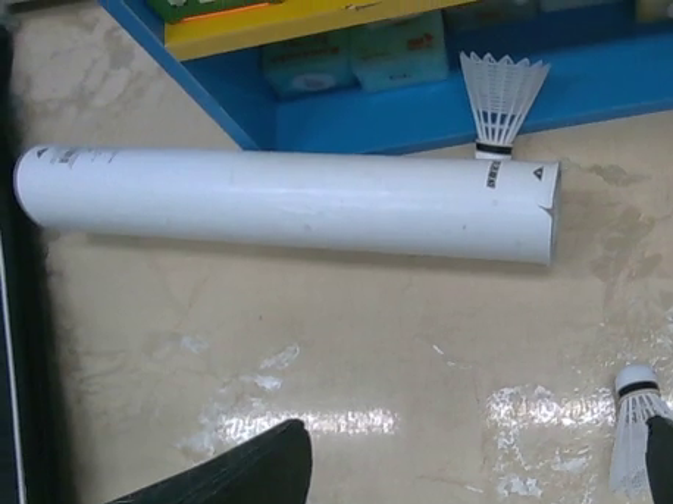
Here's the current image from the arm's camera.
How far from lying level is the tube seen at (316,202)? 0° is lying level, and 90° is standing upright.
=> 0°
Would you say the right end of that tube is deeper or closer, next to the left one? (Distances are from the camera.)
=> closer
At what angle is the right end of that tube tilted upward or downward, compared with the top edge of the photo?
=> down by 3°
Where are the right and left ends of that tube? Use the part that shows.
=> (556,215) and (14,187)
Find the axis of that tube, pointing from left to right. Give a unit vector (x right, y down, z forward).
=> [0.91, 0.04, -0.41]
